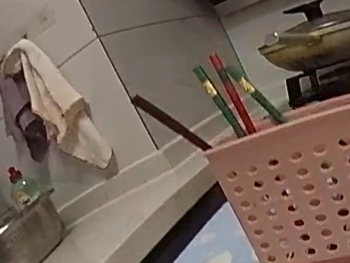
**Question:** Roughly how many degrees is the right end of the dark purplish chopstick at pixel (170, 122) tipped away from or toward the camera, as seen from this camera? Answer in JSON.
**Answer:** {"direction": "away", "degrees": 4}

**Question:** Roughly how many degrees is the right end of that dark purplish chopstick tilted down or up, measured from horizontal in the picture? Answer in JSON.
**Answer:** {"direction": "down", "degrees": 34}

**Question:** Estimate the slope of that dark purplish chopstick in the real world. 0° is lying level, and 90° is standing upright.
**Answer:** 64 deg

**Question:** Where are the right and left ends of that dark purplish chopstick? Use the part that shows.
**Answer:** (209, 149) and (130, 97)

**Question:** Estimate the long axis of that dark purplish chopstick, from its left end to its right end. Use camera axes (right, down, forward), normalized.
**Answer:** [0.80, 0.60, 0.09]

